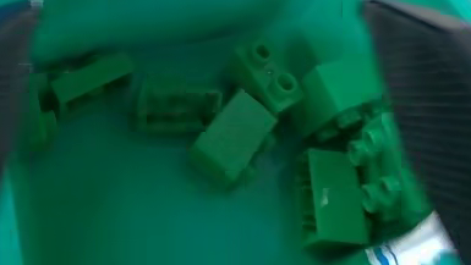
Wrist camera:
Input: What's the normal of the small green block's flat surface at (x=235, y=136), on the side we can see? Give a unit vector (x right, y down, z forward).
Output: [0.39, -0.24, -0.89]
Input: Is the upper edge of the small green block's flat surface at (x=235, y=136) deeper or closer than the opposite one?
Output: Deeper
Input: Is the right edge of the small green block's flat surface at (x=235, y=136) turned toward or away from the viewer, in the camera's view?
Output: Away
